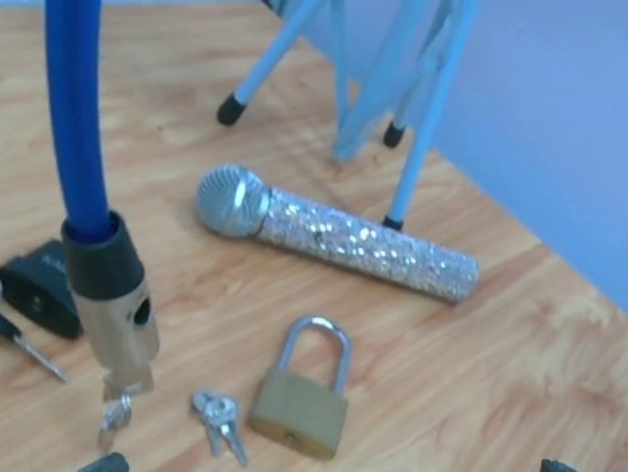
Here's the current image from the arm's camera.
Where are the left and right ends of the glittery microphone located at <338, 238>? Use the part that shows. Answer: <197, 189> and <475, 287>
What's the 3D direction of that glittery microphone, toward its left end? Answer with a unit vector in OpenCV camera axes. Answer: (-0.90, -0.31, -0.30)
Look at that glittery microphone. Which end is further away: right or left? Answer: Right
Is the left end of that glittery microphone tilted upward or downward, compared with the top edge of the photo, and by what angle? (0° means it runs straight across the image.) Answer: Up by 19°
